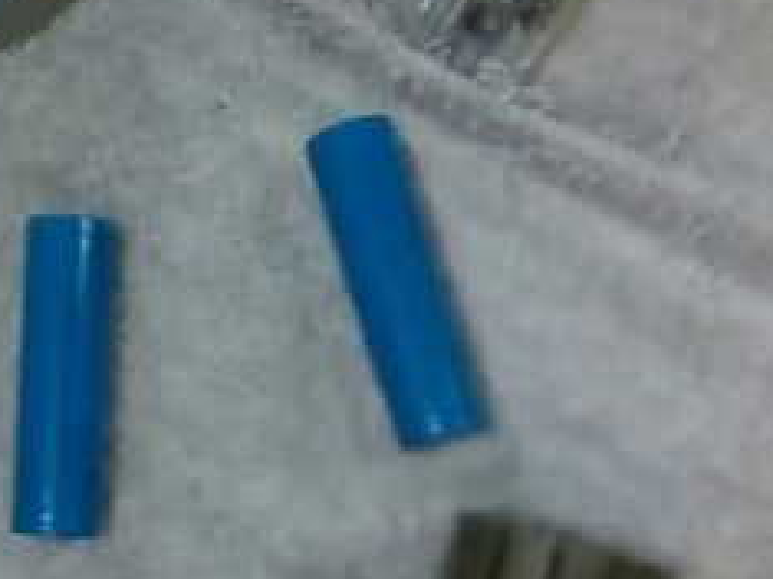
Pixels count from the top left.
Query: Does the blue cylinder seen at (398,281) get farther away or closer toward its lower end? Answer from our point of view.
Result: closer
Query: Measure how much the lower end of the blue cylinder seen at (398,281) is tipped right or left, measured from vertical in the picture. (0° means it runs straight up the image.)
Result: right by 16°
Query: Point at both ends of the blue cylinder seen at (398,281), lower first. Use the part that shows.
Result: (445,443) and (351,119)
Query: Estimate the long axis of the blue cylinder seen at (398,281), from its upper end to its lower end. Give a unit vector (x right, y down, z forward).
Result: [0.27, 0.94, -0.19]
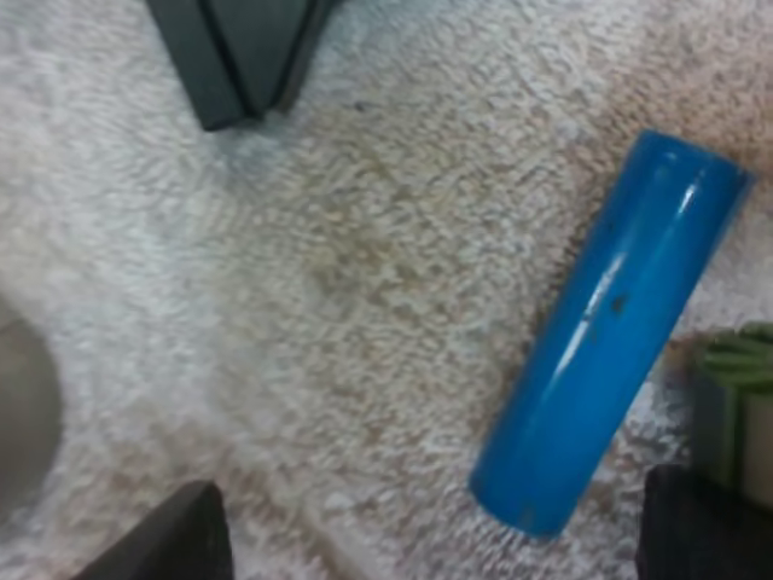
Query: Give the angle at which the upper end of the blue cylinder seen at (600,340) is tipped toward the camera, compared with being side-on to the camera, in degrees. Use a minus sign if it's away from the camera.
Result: 11
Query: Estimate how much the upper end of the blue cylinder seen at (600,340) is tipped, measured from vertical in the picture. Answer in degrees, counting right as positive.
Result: 27
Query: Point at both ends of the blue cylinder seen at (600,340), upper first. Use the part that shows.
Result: (701,147) and (506,524)
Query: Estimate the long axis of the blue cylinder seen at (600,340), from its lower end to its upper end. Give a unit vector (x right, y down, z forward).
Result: [0.38, -0.89, -0.23]
